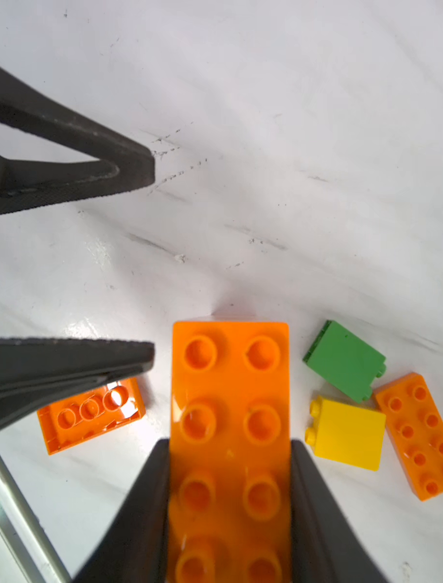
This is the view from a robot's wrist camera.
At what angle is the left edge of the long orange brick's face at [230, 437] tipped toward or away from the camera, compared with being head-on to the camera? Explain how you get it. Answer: Normal (right, down, forward): (-0.02, -0.10, -0.99)
Result: 0°.
